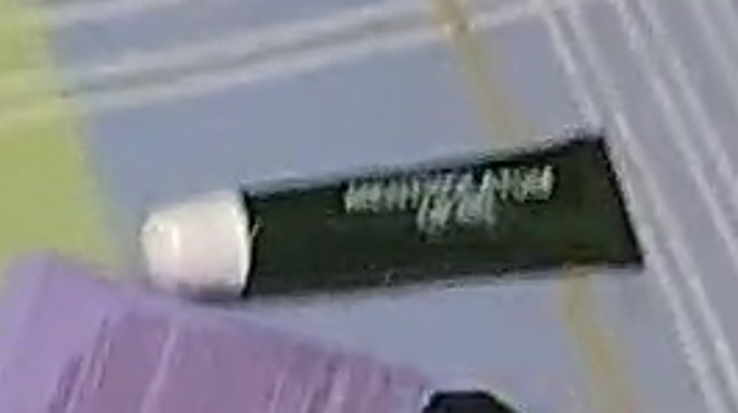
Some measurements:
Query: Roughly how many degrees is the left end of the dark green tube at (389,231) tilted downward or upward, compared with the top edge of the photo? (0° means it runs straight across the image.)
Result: 8 deg downward
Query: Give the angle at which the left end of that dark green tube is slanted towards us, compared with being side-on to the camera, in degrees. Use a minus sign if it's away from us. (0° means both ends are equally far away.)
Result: 23
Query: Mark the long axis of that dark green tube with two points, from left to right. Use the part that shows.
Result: (139,265) and (637,192)
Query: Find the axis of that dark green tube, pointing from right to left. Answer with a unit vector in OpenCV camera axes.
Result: x=-0.92, y=0.12, z=-0.38
